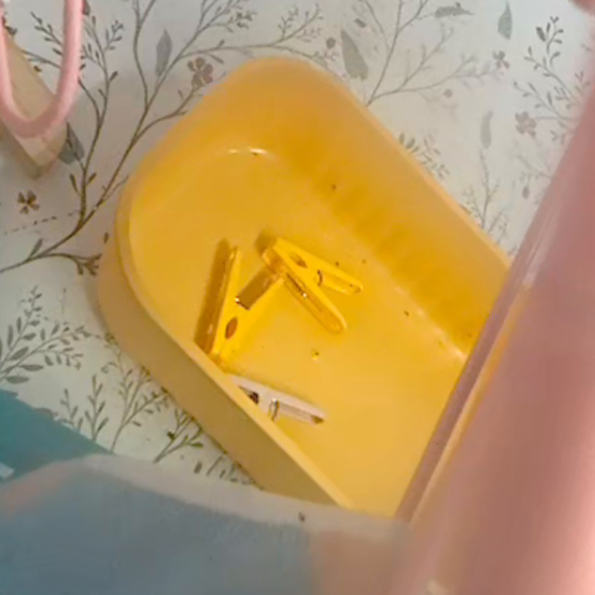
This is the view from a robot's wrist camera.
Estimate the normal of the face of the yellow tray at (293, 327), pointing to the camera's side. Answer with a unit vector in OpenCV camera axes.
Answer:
x=0.47, y=-0.29, z=-0.83
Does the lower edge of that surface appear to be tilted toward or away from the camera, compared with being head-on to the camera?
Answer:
Toward the camera
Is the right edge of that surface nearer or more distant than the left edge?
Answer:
More distant
